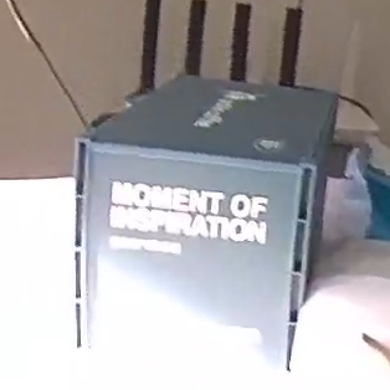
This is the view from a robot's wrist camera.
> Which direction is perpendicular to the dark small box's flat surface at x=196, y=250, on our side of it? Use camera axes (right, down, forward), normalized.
[-0.19, 0.03, -0.98]
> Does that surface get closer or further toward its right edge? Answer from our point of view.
closer
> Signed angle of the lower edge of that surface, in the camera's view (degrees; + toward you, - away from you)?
-5
